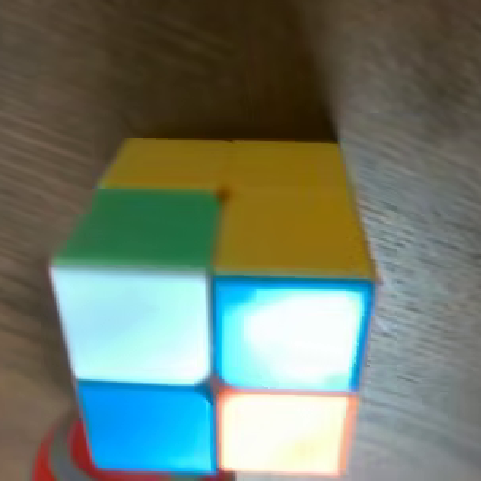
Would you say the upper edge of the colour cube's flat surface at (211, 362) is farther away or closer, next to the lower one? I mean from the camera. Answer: closer
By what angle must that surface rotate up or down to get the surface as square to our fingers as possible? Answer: turn it up by 5°
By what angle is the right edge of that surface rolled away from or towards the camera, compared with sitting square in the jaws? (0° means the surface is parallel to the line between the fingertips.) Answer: towards by 2°
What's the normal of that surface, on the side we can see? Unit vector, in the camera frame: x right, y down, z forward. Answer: (-0.04, 0.57, -0.82)
